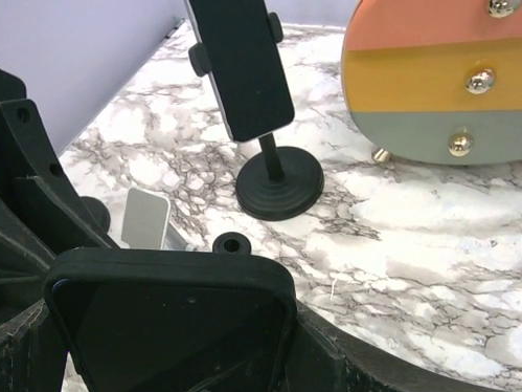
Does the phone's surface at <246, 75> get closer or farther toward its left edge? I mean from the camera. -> closer
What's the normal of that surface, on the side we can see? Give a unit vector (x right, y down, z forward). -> x=0.47, y=0.09, z=-0.88
